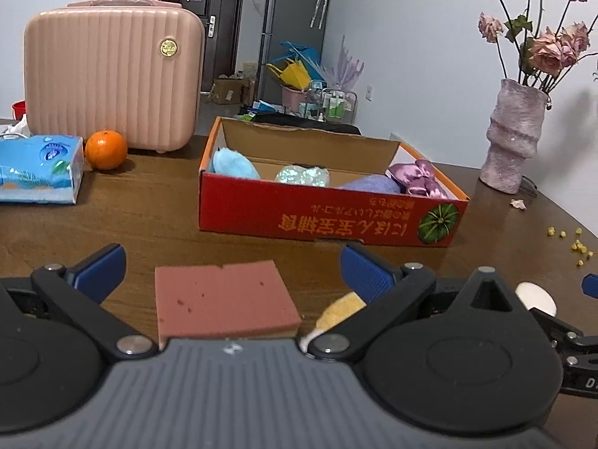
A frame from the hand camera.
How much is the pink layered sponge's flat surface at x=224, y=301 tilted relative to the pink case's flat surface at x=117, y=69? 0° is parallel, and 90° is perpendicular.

89°

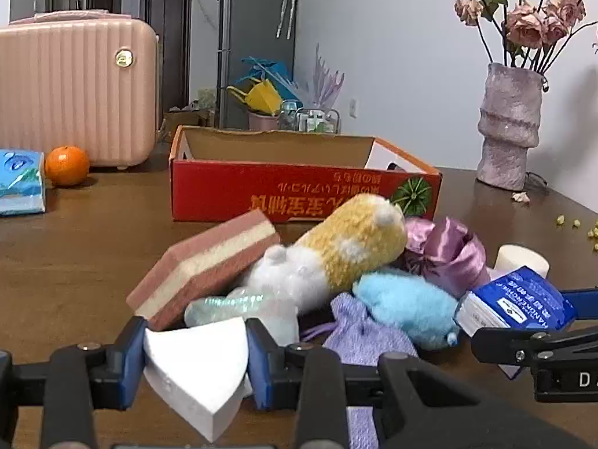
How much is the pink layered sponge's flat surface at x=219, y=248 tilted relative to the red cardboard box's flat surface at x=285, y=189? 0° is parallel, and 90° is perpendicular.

70°

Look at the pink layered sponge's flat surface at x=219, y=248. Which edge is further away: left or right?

the right edge

